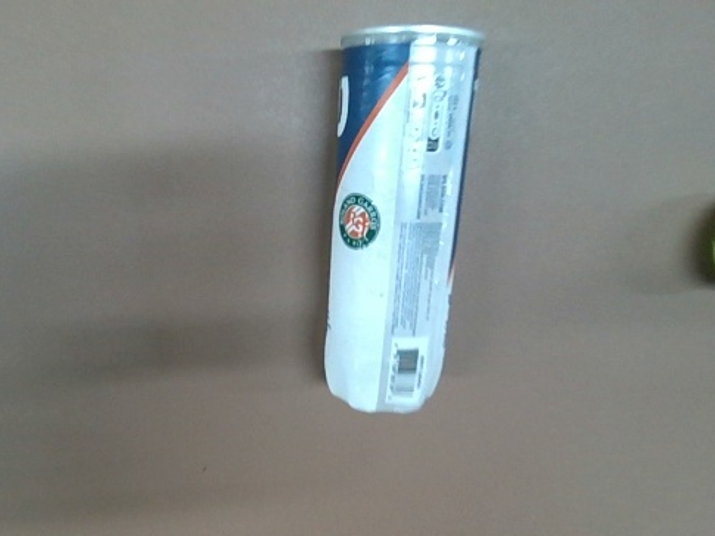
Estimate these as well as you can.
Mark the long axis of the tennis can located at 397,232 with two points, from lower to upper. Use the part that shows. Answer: 381,414 and 415,25
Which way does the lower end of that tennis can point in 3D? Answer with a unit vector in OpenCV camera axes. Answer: [-0.06, 0.97, 0.22]
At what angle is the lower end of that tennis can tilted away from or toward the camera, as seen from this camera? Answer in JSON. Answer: {"direction": "away", "degrees": 10}
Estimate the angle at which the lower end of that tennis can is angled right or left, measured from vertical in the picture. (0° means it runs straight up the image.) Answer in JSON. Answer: {"direction": "left", "degrees": 5}
